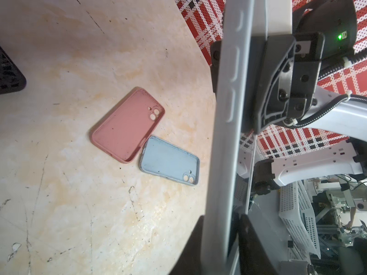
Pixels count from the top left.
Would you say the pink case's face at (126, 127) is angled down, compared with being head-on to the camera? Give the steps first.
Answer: Normal (right, down, forward): x=0.64, y=-0.30, z=-0.71
Result: nope
